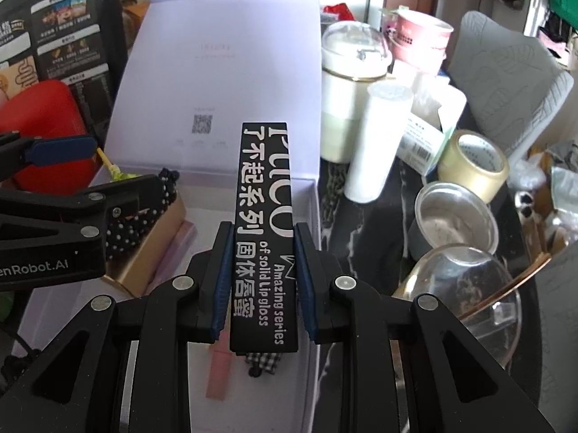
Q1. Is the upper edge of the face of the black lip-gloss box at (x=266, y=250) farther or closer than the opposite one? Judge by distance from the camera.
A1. Farther

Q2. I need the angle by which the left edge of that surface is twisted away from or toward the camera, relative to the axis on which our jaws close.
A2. Away by 1°

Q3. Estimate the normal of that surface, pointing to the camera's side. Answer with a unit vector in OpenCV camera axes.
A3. (0.07, -0.44, -0.89)

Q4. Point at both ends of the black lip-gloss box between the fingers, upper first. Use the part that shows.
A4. (x=264, y=122) and (x=263, y=354)

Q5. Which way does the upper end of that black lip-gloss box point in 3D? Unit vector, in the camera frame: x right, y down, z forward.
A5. (-0.05, -0.90, 0.44)

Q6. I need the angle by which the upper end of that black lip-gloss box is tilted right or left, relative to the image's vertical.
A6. 0°

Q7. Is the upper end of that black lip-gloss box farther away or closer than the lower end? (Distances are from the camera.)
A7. Farther away

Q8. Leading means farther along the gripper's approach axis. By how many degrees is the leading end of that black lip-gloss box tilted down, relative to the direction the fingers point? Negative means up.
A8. -37

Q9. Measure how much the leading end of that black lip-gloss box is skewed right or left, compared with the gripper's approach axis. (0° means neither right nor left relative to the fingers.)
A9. 0°

